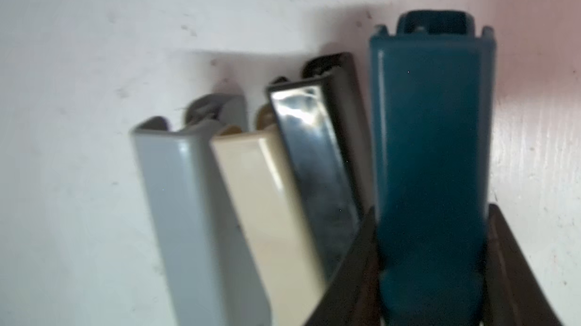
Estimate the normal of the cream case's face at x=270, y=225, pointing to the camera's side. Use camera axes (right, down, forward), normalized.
(-0.38, 0.51, -0.78)
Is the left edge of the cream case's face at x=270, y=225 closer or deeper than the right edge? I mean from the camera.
deeper
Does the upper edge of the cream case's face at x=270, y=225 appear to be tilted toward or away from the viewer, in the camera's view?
toward the viewer
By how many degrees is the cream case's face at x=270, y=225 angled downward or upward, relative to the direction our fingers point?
14° upward
